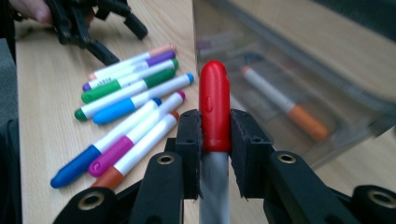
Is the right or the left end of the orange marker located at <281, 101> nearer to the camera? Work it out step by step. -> Ends: right <325, 137>; left <242, 69>
Axis, left to right (right, down, forward): x=0.58, y=0.66, z=-0.47
Result: the right end
